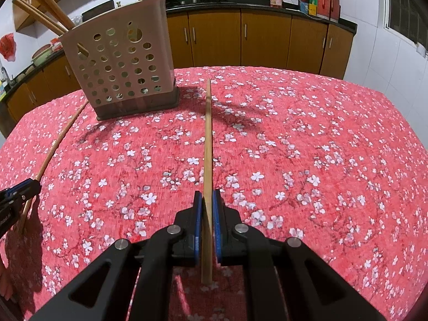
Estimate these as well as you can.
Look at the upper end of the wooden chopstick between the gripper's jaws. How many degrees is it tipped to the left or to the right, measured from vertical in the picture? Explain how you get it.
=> Ends: upper (208, 78); lower (206, 284)
Result: 1° right
